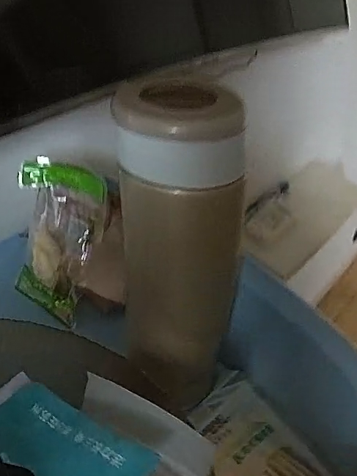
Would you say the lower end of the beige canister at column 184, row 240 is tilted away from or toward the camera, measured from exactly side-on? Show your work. Ends: lower column 164, row 404; upper column 178, row 75
Axis, upper to lower (right, down, forward): (-0.05, 0.83, 0.55)
Result: Away from the camera.
